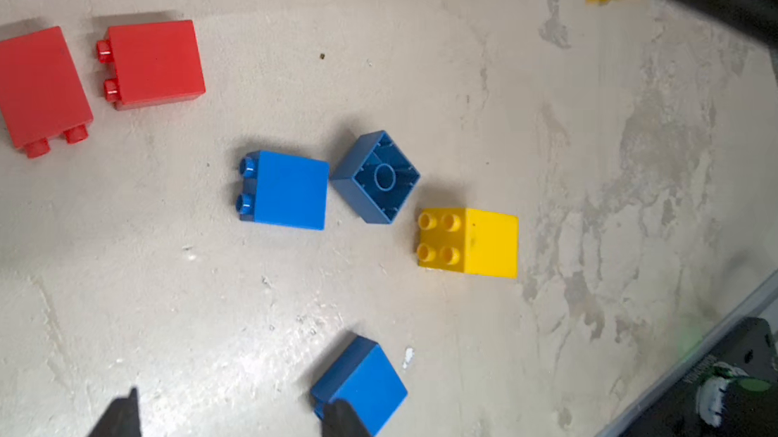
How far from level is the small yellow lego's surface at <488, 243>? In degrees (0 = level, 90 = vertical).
1°

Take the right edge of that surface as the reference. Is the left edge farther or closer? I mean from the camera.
closer

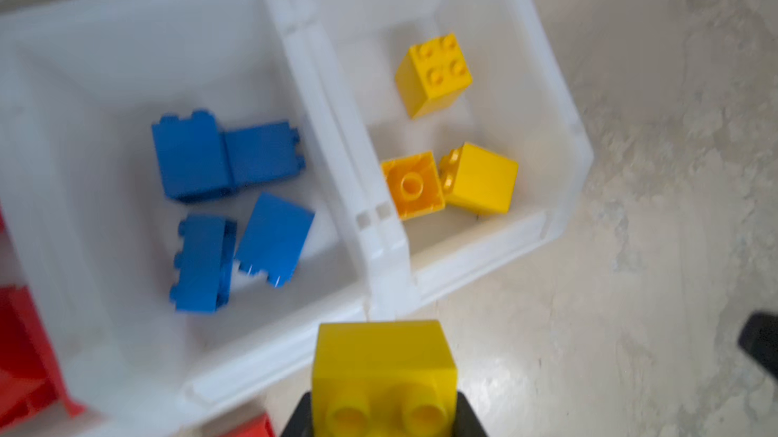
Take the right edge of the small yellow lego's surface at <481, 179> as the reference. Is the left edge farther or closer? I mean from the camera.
closer

